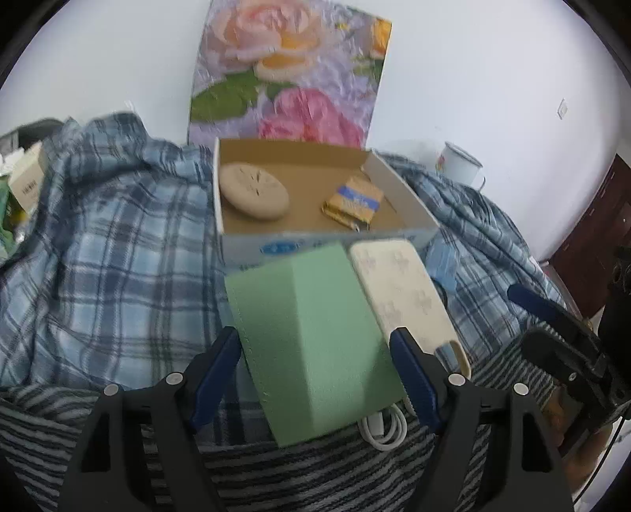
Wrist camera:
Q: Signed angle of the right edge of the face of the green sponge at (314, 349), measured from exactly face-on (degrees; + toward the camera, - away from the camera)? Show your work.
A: Normal (right, down, forward): [0.08, -0.52, -0.85]
Result: -5
